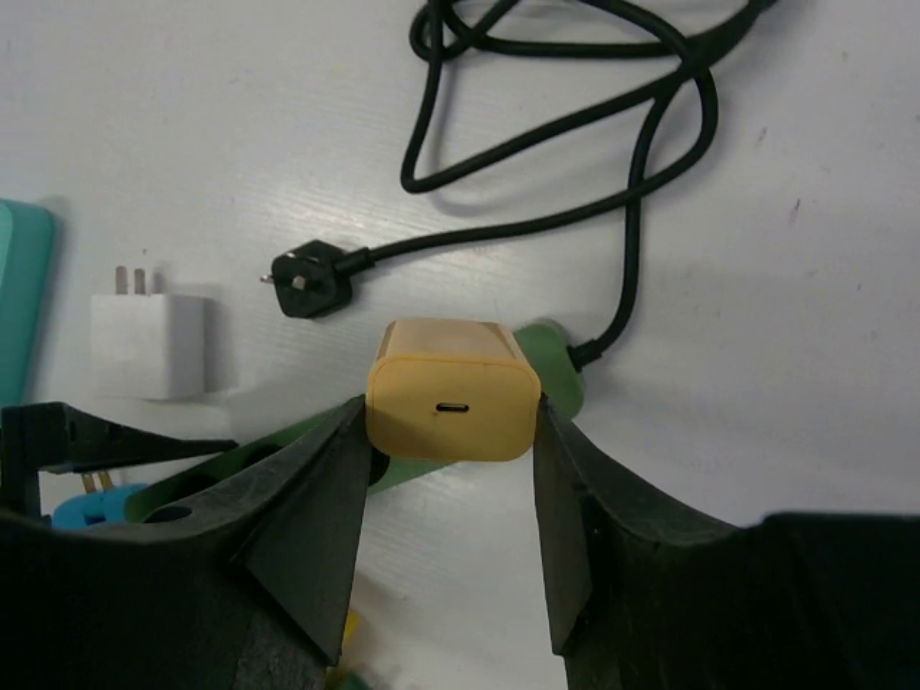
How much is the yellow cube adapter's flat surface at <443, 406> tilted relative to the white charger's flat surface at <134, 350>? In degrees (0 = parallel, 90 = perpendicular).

22 degrees.

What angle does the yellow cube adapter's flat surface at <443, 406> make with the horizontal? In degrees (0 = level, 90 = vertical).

23 degrees.

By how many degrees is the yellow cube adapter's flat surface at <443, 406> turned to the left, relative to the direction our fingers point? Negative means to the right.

-2

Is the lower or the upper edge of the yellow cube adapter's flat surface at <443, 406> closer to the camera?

The upper edge.

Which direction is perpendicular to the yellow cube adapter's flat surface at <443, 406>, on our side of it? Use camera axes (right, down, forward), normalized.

(0.00, 0.33, -0.95)

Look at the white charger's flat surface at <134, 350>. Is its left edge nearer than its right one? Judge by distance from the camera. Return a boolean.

False

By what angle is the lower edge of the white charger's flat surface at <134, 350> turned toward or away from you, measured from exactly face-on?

2 degrees away from me.

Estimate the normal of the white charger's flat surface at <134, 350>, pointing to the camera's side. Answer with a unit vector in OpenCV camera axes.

(-0.22, 0.03, -0.97)

